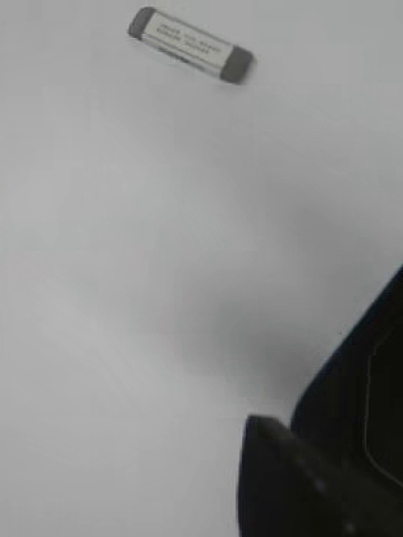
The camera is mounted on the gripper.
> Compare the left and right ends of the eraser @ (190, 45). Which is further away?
Left
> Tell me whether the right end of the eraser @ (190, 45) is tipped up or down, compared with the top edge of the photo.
Down
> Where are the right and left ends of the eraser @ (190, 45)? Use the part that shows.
(247, 70) and (132, 20)
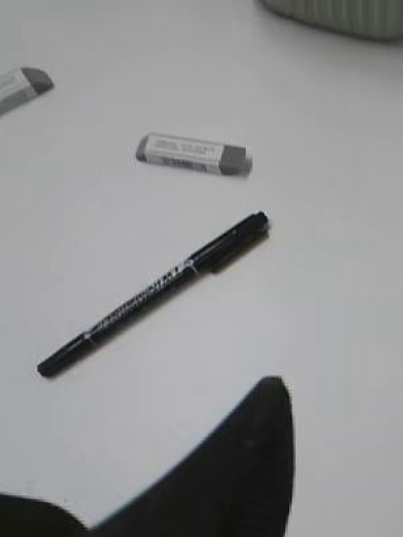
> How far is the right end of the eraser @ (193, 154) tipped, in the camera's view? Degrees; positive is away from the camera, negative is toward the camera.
-20
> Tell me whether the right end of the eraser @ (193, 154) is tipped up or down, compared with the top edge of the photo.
Down
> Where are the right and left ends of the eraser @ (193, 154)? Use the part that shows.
(246, 163) and (137, 145)
